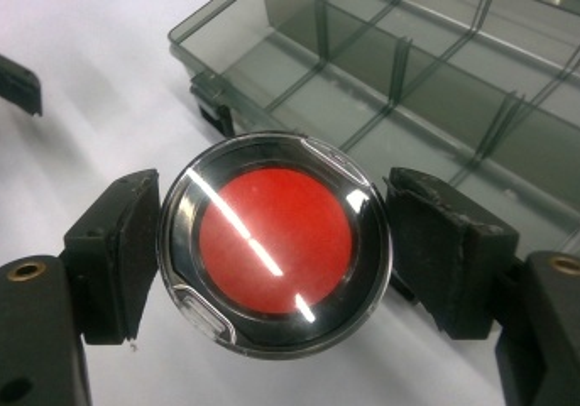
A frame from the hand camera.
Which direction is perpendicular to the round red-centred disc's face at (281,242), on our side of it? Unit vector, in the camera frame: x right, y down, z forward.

(0.07, -0.36, -0.93)

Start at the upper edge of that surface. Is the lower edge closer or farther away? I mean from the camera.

closer

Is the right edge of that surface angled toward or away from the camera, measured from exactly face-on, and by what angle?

away by 3 deg

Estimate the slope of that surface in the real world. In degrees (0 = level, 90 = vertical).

13 deg

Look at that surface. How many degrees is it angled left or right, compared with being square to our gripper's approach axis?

left by 4 deg

